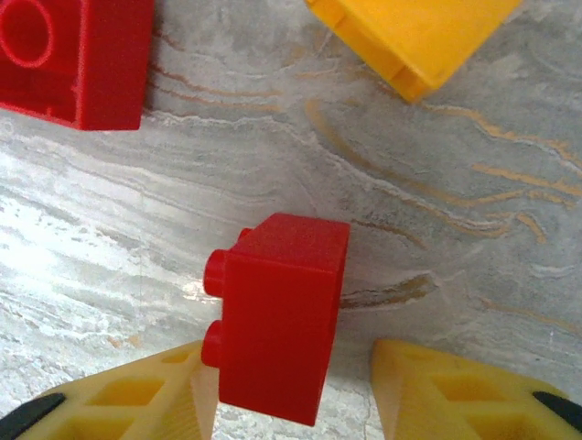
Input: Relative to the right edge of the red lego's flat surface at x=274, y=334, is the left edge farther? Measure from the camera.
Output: yes
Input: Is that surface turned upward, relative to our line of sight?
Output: no
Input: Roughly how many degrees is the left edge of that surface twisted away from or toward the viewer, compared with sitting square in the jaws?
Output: away by 9 deg
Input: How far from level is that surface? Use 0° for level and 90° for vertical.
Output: 4 deg
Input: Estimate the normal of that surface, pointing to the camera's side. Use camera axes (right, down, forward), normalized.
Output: x=-0.16, y=0.23, z=-0.96
